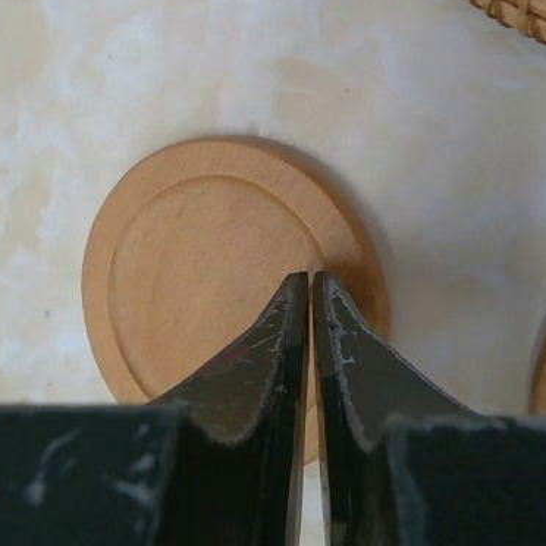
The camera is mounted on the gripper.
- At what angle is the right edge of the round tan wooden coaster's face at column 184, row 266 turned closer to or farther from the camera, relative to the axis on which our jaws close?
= 19° closer.
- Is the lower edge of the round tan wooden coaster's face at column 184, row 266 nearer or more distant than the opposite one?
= More distant.
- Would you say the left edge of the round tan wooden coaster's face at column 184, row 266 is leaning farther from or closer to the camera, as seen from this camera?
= Farther.
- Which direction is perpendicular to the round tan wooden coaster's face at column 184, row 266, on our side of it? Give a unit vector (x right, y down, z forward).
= (-0.40, 0.21, -0.89)
